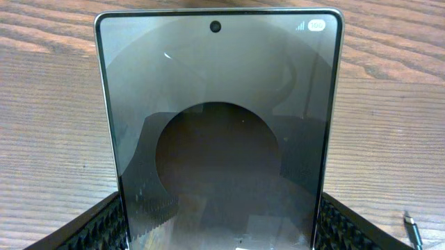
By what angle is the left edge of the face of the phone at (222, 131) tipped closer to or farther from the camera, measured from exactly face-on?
farther from the camera by 3°
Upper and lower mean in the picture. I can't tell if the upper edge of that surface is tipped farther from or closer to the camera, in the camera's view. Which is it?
closer to the camera
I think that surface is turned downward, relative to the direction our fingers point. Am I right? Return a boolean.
false
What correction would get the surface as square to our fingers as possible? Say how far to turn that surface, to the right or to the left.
turn it to the right by 3°
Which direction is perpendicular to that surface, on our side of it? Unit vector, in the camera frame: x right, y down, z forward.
(-0.06, 0.28, -0.96)
